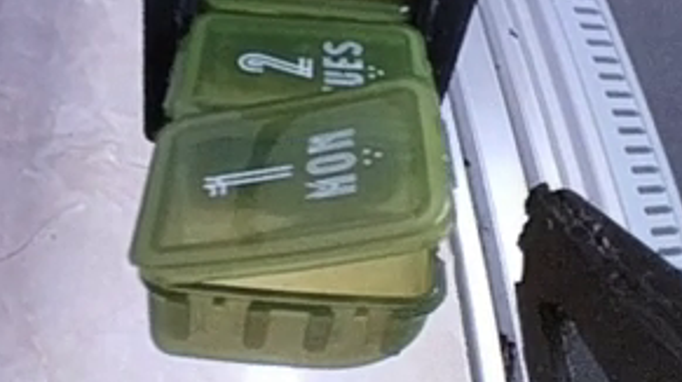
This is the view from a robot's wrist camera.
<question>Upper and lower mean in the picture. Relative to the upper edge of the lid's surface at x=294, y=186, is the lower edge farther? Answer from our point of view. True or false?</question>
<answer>False.</answer>
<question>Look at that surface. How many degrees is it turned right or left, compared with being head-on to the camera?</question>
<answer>Left by 4°.</answer>
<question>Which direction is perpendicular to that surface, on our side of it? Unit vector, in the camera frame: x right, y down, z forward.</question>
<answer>x=-0.02, y=-0.64, z=-0.77</answer>
